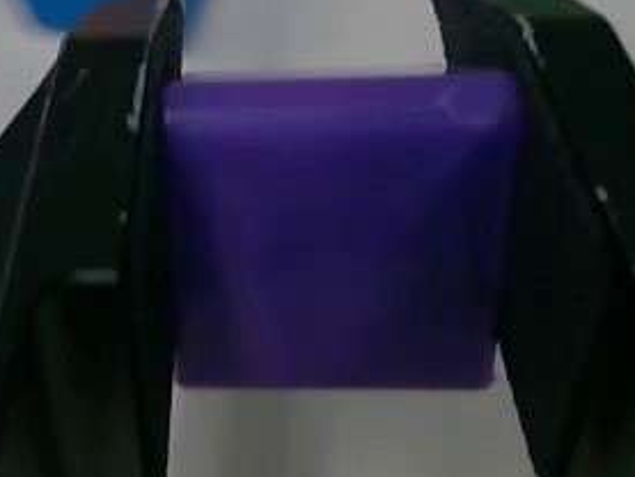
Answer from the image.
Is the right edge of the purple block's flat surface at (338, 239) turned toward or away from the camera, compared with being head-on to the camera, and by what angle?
Away by 5°

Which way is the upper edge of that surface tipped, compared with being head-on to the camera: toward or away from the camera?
Toward

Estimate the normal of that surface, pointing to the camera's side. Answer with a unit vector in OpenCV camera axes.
(0.05, 0.63, -0.77)

